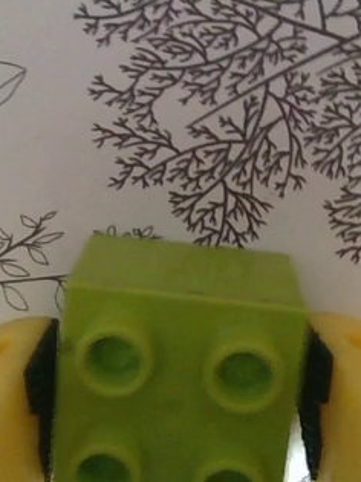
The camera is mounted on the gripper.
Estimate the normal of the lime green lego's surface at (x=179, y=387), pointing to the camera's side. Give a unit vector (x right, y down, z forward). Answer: (-0.04, 0.30, -0.95)
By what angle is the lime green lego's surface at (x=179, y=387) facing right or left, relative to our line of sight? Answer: 3 deg left
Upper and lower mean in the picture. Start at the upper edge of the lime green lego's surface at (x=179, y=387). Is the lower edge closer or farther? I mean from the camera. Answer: farther
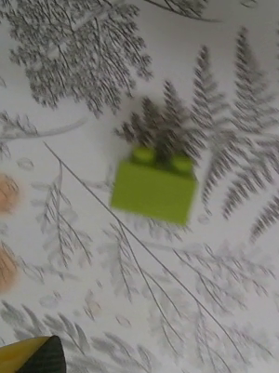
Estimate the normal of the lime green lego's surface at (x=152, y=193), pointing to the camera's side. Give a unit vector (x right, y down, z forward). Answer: (-0.12, 0.20, -0.97)
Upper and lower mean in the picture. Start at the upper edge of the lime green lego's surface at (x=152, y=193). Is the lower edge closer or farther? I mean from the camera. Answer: farther
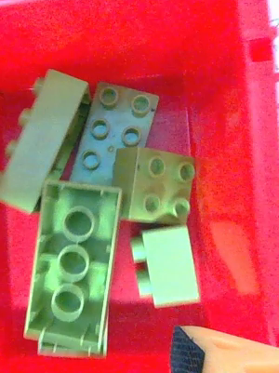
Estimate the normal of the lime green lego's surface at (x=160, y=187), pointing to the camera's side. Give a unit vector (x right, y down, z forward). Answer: (0.49, -0.03, -0.87)
